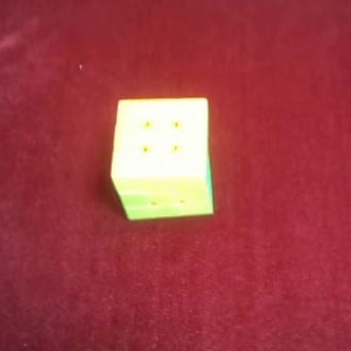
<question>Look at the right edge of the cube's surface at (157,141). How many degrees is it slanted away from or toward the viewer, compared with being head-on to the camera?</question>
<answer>Toward by 8°.</answer>
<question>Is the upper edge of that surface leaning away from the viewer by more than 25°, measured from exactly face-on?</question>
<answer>Yes.</answer>
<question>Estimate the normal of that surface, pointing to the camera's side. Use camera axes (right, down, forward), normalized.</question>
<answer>x=-0.10, y=-0.53, z=-0.84</answer>
